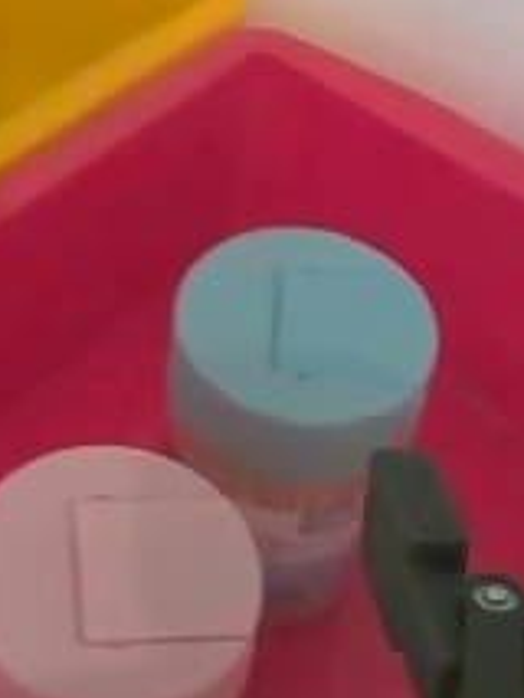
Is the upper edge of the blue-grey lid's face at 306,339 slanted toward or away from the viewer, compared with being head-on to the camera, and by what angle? away by 38 degrees
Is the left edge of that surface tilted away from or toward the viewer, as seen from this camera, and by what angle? toward by 8 degrees
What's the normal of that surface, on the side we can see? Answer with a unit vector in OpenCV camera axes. [0.09, -0.60, -0.79]
